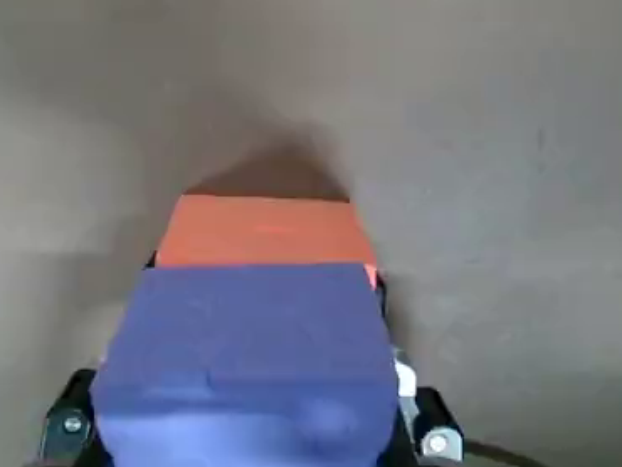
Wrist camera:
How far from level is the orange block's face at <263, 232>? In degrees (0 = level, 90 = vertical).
88 deg
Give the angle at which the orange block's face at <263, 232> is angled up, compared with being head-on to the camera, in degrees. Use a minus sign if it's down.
68
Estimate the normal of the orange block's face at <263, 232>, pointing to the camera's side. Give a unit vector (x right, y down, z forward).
[0.08, -0.93, -0.36]
